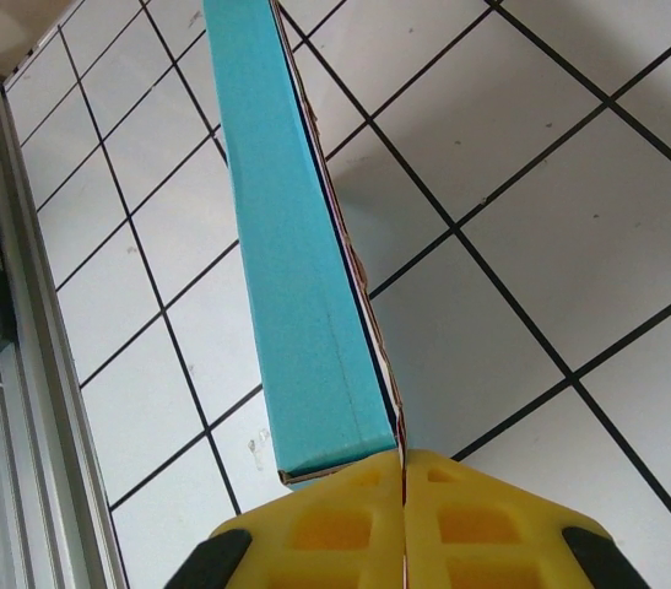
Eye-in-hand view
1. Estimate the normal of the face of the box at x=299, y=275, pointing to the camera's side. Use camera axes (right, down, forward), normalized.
x=-0.38, y=-0.37, z=-0.85
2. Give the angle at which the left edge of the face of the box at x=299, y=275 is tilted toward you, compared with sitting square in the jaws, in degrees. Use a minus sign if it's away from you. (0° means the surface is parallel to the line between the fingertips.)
-15
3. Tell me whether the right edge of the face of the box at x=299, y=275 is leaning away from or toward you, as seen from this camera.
Toward.
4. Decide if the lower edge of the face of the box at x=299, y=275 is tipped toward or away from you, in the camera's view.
Toward.
